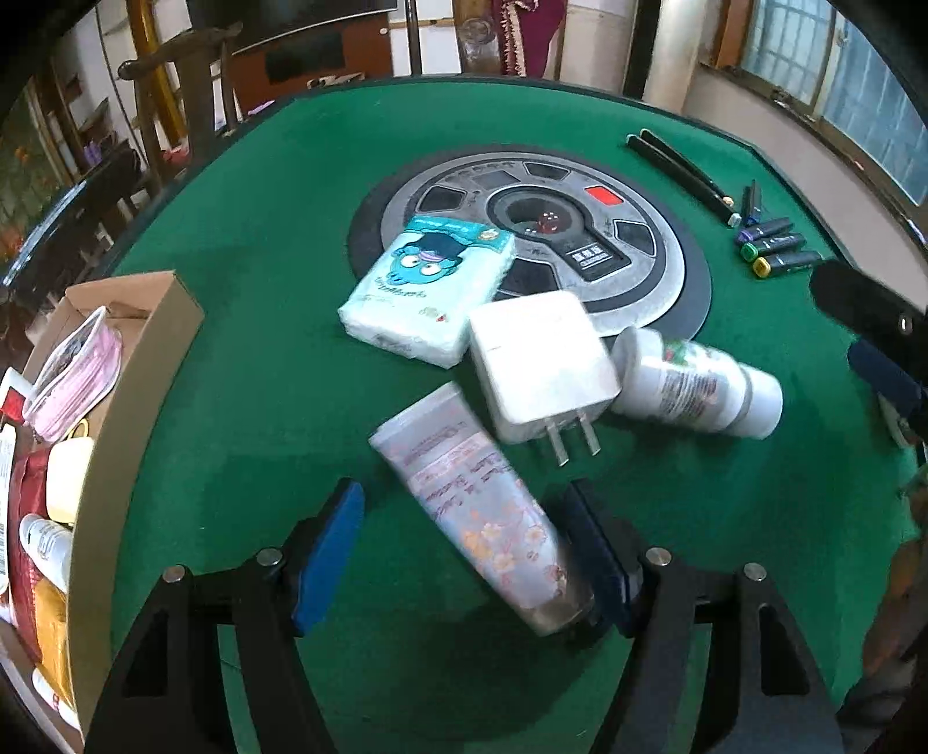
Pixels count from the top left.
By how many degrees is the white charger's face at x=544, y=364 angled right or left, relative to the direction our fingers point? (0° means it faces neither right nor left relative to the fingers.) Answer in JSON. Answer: {"direction": "left", "degrees": 3}
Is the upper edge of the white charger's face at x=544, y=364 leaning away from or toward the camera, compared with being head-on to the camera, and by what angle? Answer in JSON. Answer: {"direction": "away", "degrees": 31}
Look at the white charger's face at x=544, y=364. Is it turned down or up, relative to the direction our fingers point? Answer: up
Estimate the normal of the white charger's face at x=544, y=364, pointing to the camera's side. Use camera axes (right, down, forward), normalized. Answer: [-0.02, -0.47, -0.88]
